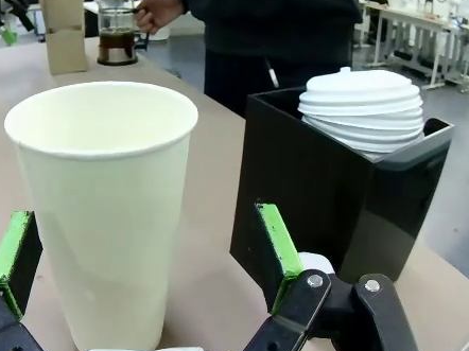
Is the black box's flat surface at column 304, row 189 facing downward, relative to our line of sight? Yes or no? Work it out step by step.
Normal (right, down, forward): [-0.82, 0.23, -0.52]
Result: yes
